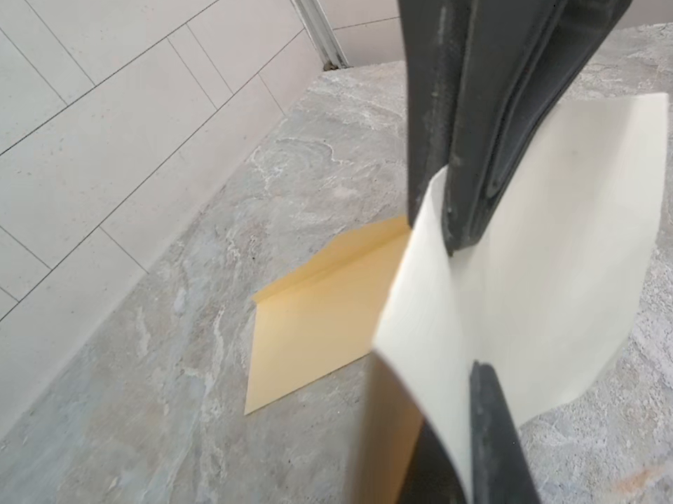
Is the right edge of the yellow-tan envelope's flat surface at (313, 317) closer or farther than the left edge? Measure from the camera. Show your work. Normal (right, down, forward): x=-0.46, y=-0.62, z=-0.64
Result: closer
